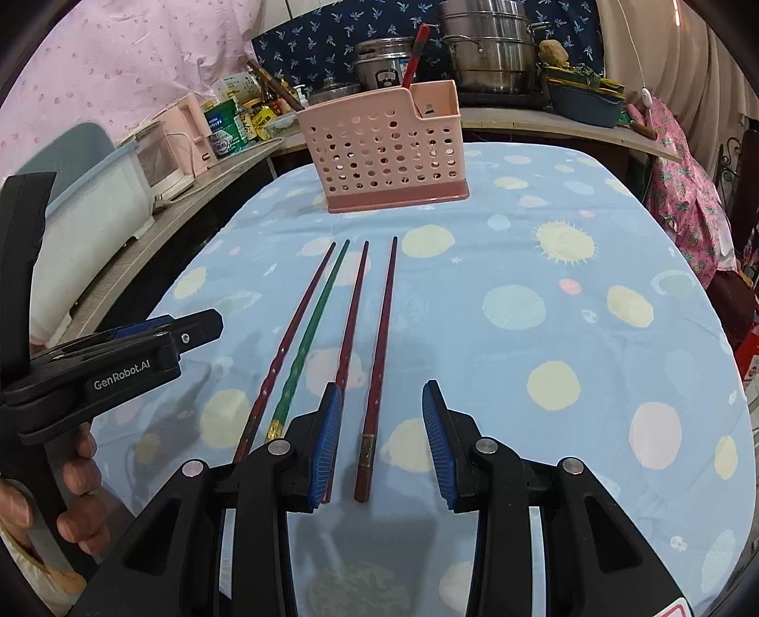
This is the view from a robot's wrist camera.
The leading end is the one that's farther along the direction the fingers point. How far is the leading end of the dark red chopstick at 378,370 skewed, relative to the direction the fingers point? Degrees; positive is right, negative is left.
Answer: 7
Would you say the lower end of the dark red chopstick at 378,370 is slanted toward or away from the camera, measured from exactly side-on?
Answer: toward
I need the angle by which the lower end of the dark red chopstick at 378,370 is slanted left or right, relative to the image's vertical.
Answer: 8 deg left
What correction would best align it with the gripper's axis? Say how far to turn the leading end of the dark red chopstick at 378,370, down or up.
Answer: turn it 34 deg down
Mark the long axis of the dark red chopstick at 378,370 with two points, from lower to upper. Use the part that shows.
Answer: 360,502 and 395,236
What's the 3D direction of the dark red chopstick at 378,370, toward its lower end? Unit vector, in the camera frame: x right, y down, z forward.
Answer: [-0.11, 0.73, -0.68]
